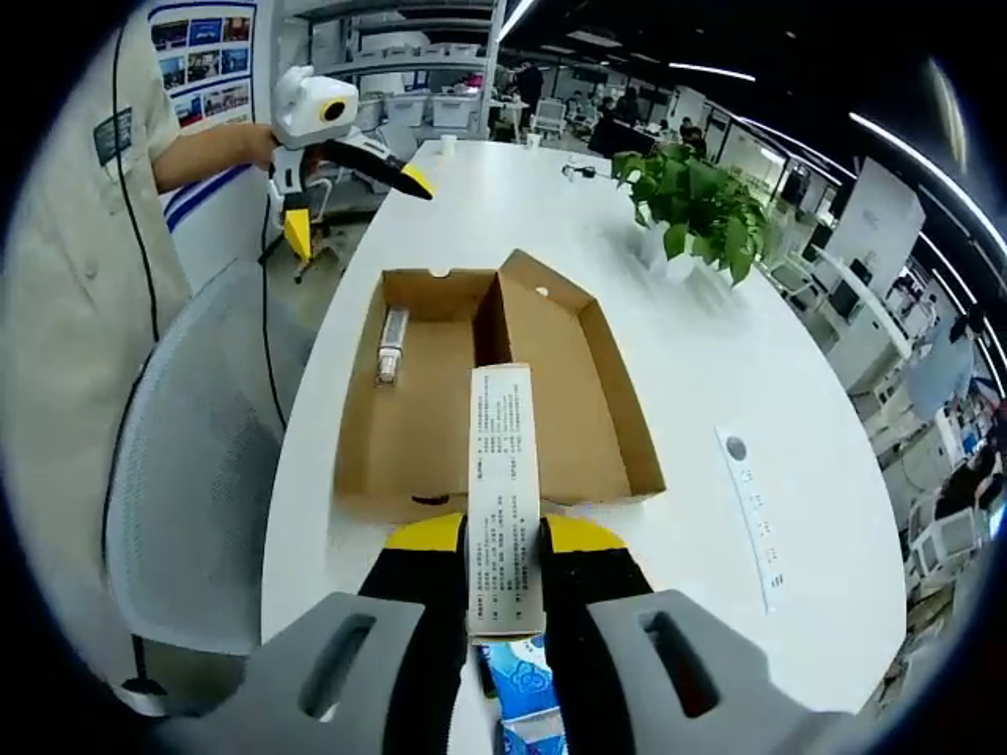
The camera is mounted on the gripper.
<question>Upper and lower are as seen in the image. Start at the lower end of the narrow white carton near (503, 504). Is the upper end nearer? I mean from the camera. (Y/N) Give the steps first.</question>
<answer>Ends: upper (503, 365); lower (503, 639)
Axis, lower to upper (right, down, forward): (0.00, -0.80, 0.59)
Result: N</answer>
